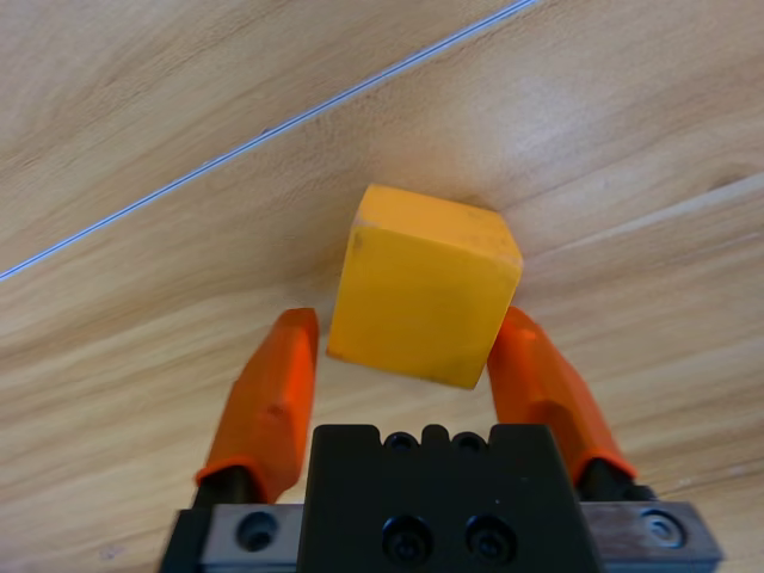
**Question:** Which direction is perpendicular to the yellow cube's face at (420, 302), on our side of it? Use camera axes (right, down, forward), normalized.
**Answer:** (-0.07, 0.42, -0.90)

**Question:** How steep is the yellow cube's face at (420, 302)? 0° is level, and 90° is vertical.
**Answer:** 1°.

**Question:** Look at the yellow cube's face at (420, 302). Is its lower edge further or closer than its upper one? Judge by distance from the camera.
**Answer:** Further.

